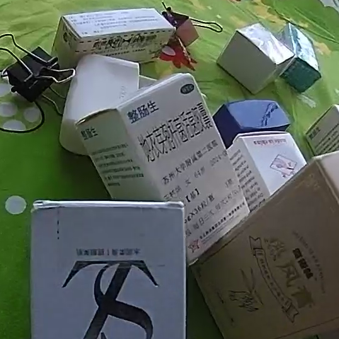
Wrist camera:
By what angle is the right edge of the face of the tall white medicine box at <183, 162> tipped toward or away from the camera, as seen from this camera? 38° away from the camera
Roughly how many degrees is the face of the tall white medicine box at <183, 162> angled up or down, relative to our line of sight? 6° up
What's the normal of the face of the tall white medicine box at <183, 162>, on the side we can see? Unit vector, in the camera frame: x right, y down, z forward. [0.58, -0.07, -0.81]
